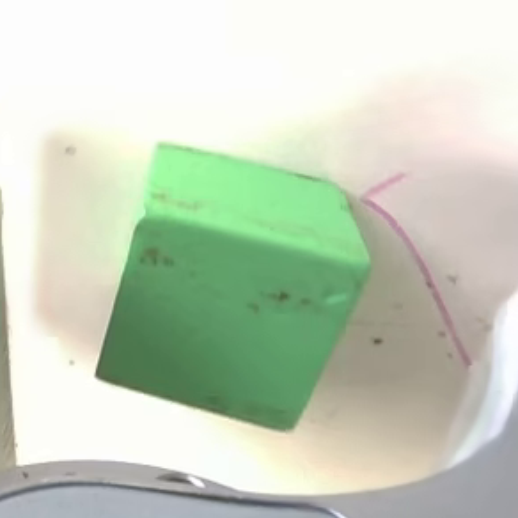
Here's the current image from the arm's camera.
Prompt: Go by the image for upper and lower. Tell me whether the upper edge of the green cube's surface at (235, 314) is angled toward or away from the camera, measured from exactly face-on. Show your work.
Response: Normal (right, down, forward): (0.06, 0.44, -0.90)
Result: toward the camera

